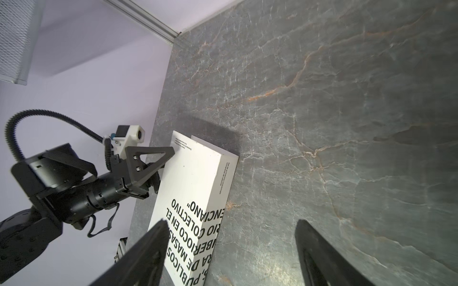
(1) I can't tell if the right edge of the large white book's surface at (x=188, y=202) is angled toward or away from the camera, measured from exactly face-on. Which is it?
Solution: Toward the camera.
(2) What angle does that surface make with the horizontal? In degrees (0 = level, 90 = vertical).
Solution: 4°.
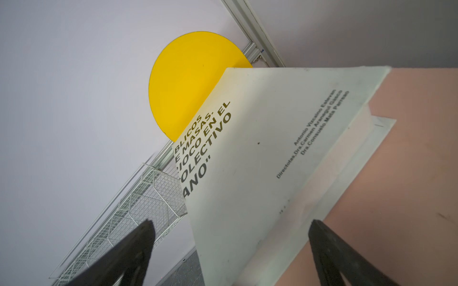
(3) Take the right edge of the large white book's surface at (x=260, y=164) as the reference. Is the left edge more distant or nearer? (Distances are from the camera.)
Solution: More distant.
